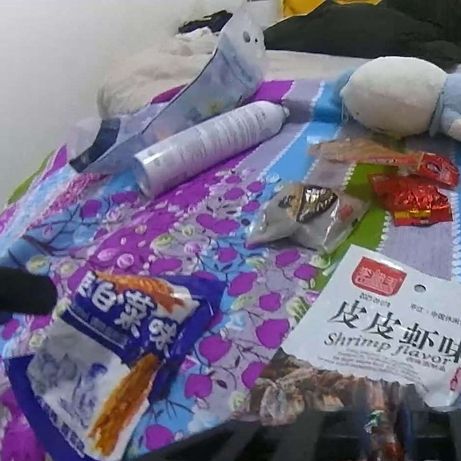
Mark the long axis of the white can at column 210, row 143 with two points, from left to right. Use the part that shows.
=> column 136, row 181 and column 287, row 111
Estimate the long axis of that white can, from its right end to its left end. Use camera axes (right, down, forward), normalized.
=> x=-0.77, y=0.49, z=-0.42
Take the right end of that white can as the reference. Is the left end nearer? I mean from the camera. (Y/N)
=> Y
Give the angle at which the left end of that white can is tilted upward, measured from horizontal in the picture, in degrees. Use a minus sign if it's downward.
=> -25
